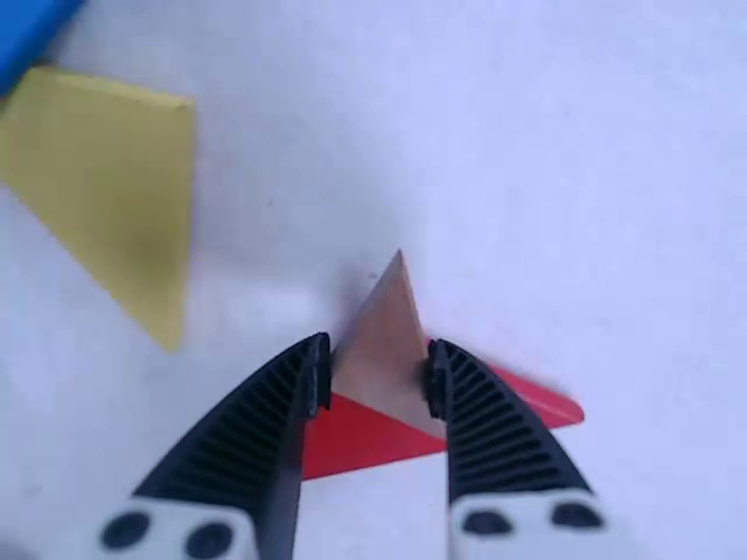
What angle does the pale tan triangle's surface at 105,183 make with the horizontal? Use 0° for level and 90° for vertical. 2°.
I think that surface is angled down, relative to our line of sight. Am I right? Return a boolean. True
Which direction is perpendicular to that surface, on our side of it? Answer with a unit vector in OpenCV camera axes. [-0.03, 0.44, -0.90]
